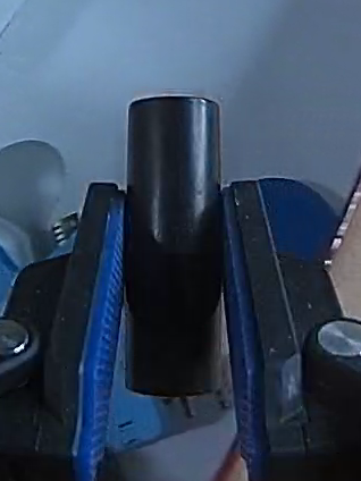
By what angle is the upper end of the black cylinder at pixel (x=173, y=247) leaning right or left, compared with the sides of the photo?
0°
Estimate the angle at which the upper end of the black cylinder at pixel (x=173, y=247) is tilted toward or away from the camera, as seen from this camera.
1° toward
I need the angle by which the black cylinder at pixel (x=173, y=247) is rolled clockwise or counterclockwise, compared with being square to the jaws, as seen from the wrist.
0°
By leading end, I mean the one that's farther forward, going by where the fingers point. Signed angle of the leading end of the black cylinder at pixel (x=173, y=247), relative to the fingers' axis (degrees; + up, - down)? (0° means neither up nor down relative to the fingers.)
58
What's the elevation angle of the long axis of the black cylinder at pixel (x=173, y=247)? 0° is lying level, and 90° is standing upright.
20°
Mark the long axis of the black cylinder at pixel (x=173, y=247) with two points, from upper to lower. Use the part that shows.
(x=174, y=95) and (x=172, y=397)
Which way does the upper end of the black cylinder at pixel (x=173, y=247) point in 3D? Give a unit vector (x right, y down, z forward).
x=0.01, y=-1.00, z=-0.01
